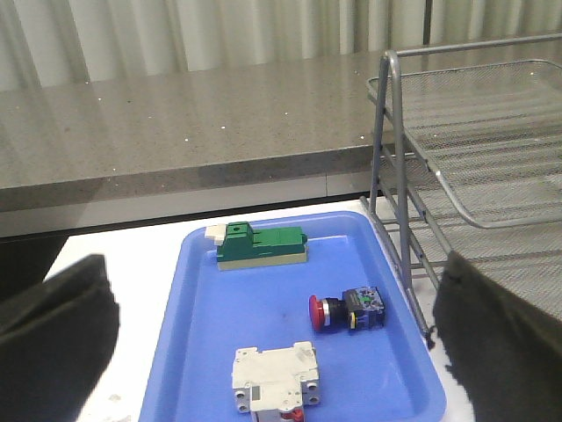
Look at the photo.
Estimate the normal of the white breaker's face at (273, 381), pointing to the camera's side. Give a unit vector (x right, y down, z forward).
x=-0.07, y=-0.84, z=-0.54
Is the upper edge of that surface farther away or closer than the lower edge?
Farther away.
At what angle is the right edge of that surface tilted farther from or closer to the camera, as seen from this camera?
Closer by 6 degrees.
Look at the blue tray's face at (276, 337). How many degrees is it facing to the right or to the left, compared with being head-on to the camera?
Left by 8 degrees.
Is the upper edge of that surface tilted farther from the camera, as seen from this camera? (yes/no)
Yes.
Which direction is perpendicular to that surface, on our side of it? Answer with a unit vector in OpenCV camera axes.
x=-0.09, y=-0.85, z=-0.53
